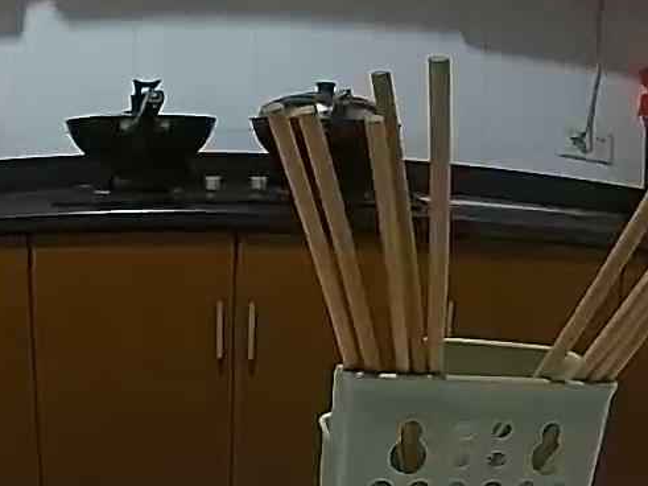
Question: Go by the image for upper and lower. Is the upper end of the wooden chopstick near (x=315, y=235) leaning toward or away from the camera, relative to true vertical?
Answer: toward

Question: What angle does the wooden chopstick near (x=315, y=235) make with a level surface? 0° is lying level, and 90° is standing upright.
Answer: 60°

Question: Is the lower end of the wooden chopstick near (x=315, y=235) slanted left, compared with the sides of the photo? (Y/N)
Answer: N

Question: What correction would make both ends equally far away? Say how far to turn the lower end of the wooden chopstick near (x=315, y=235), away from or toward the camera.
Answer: turn it toward the camera by 30°

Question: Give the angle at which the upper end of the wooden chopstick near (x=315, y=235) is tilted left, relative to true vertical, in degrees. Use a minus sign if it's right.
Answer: 18

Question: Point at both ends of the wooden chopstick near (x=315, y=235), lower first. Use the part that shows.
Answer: (x=353, y=367) and (x=274, y=105)

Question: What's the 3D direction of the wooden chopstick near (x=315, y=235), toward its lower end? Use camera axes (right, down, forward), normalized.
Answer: [0.23, 0.84, 0.50]

